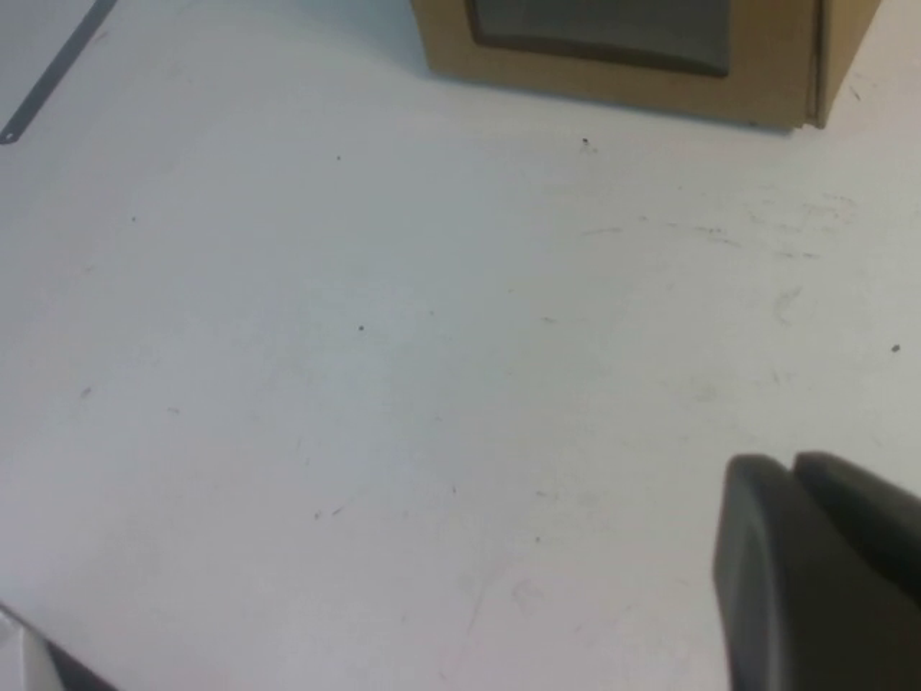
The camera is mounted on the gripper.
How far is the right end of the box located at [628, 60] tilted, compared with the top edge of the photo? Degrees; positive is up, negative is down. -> -6
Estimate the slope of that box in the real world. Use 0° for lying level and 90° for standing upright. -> 4 deg.
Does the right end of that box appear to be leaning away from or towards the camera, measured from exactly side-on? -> Towards the camera.
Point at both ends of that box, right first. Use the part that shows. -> [862, 83] and [411, 38]
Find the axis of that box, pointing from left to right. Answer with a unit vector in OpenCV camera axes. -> x=0.77, y=0.28, z=-0.57
